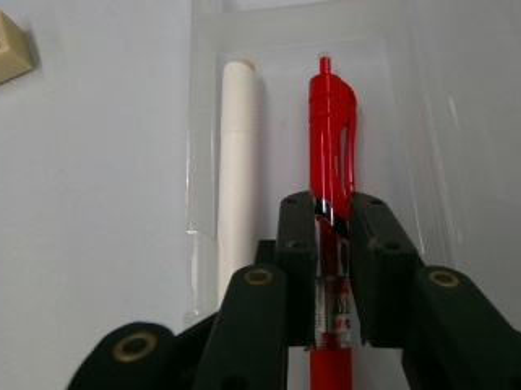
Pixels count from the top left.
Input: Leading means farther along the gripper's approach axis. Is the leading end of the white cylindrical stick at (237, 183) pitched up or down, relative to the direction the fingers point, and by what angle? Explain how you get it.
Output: Ends: upper (243, 61); lower (231, 304)
Axis, lower to upper (right, down, forward): x=0.03, y=-0.96, z=0.26
Fingers: x=0.09, y=-0.29, z=0.95
Result: Up by 57 deg.
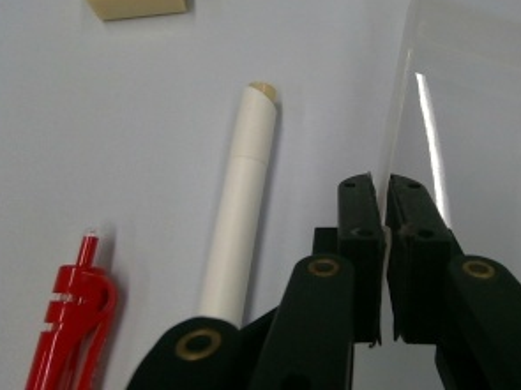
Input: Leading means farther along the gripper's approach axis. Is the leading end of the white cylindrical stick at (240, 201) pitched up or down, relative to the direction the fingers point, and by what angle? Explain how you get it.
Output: Ends: upper (263, 83); lower (217, 325)
Axis, lower to upper (right, down, forward): x=0.17, y=-0.97, z=0.18
Fingers: x=0.19, y=-0.34, z=0.92
Result: Up by 58 deg.
